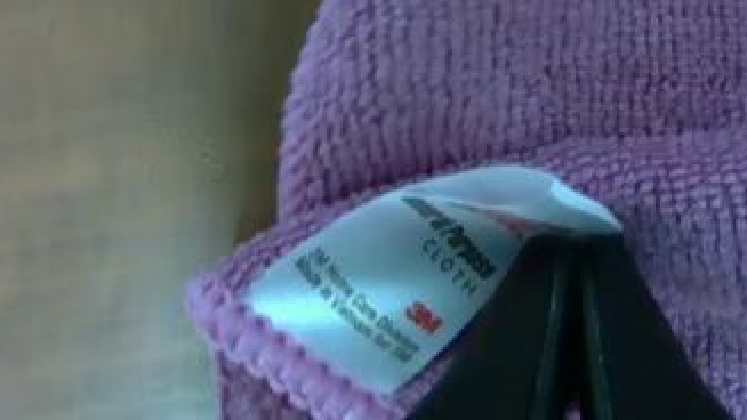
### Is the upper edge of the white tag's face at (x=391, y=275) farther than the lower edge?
No.

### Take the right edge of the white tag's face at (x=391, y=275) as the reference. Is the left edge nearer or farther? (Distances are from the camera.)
Farther.

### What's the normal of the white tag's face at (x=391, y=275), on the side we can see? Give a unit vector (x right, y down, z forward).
x=-0.18, y=0.36, z=-0.91

